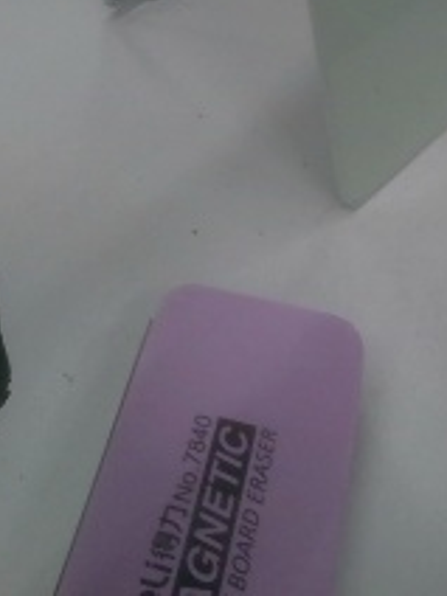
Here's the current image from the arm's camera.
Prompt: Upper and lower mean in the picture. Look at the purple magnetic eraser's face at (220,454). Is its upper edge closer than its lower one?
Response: no

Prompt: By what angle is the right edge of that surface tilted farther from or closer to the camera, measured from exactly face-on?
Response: 3° farther from the camera

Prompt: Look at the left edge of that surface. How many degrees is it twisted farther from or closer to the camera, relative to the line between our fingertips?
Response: 2° closer to the camera

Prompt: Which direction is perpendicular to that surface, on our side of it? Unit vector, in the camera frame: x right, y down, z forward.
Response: (0.06, -0.49, -0.87)

